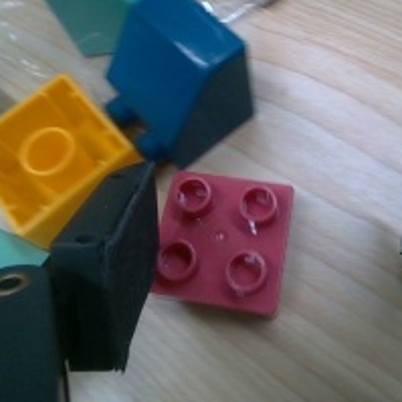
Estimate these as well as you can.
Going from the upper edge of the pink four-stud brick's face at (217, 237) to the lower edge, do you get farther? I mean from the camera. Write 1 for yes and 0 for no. 0
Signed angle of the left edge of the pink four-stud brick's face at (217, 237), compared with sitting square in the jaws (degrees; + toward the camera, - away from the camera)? -5
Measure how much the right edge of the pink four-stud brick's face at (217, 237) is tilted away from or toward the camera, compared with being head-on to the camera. toward the camera by 8°
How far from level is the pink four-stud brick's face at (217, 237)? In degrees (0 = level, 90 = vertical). 2°
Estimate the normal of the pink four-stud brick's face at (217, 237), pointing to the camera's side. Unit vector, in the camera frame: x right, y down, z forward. [-0.17, -0.31, -0.93]
